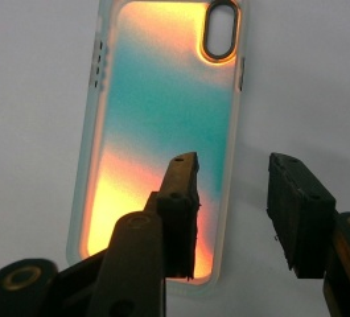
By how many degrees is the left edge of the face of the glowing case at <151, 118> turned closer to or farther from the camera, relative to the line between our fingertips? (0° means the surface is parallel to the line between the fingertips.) 7° farther.
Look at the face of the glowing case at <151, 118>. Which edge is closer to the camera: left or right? Right.
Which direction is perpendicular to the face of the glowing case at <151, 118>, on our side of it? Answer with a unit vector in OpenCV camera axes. (-0.23, -0.05, -0.97)
